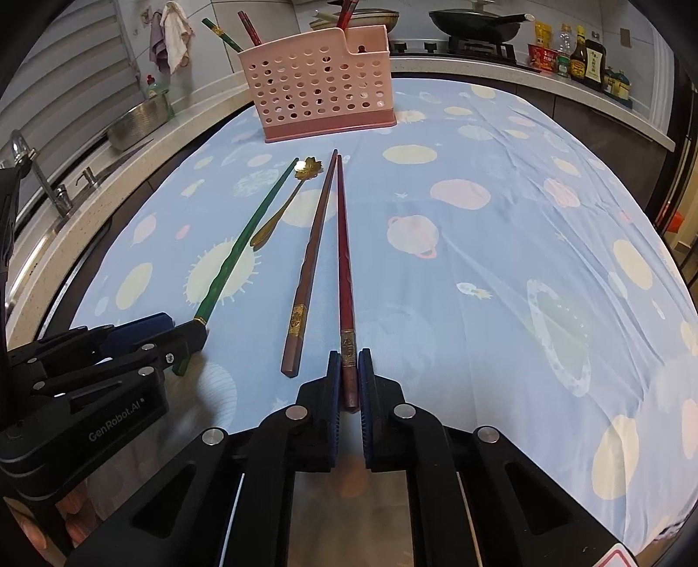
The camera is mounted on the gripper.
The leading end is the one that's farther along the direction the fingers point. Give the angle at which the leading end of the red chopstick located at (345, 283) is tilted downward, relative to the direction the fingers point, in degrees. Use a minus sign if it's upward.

-38

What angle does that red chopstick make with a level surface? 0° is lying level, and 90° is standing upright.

2 degrees

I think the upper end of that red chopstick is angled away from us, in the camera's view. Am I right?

yes

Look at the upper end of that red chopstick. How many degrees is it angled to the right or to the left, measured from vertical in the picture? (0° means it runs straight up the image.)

3 degrees left

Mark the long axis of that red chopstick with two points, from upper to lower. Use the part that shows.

(339, 154) and (351, 412)

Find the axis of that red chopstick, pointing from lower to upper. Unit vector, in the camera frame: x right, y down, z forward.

x=-0.04, y=-0.77, z=0.64

